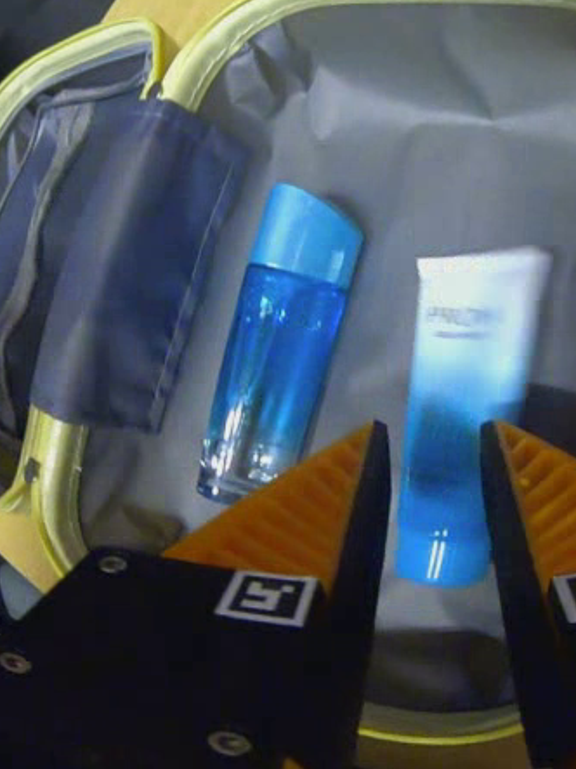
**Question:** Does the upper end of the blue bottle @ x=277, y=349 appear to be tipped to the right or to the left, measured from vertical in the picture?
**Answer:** right

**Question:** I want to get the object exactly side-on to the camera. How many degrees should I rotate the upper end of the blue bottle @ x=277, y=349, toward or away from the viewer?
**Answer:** turn it 8° away from the viewer

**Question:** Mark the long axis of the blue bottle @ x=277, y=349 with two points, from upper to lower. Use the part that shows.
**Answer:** x=324, y=193 and x=237, y=504

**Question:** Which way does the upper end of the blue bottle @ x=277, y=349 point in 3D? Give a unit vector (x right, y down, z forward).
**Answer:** [0.24, -0.95, -0.19]

